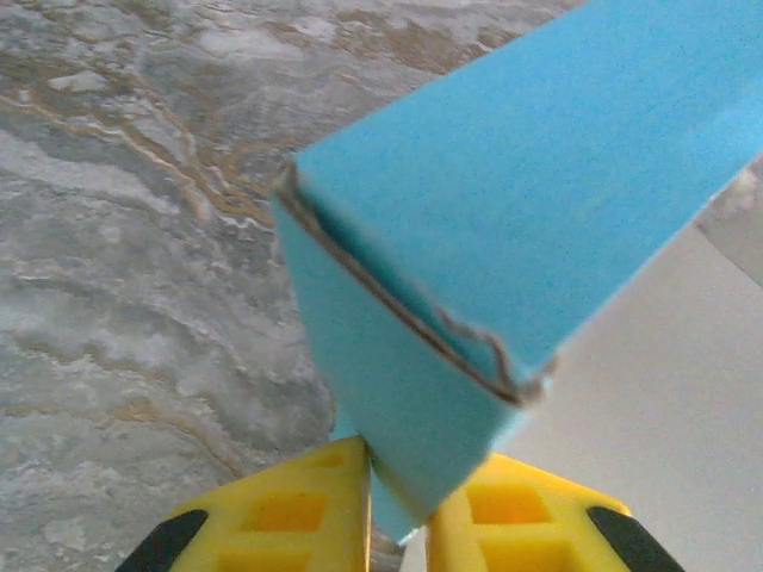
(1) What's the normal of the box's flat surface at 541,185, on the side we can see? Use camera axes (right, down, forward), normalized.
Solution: x=0.07, y=-0.46, z=-0.89
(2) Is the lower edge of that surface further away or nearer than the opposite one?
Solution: nearer
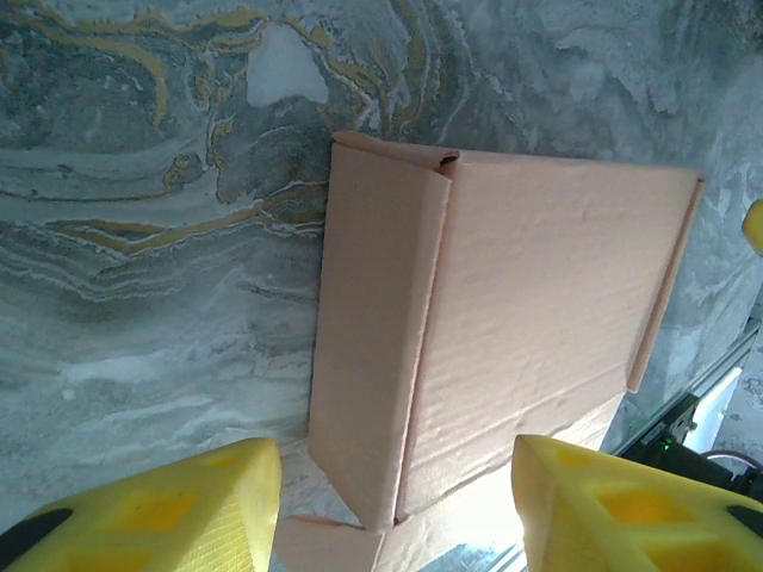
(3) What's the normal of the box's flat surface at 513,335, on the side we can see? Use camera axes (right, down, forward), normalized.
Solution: x=0.61, y=0.35, z=-0.72
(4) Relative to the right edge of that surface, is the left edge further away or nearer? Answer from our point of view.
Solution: nearer
